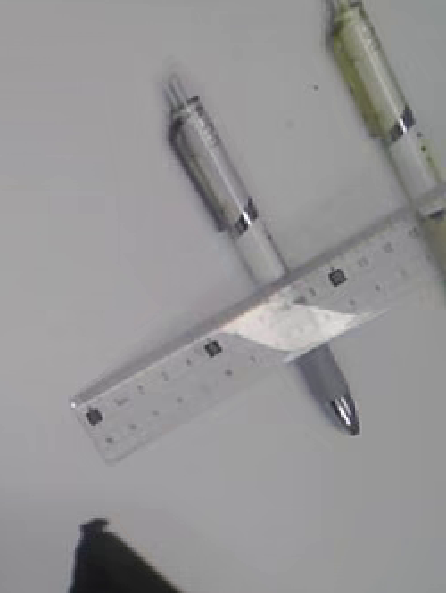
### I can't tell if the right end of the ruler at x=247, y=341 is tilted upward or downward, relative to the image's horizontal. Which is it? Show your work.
Ends: right x=432, y=234; left x=86, y=432
Result: up

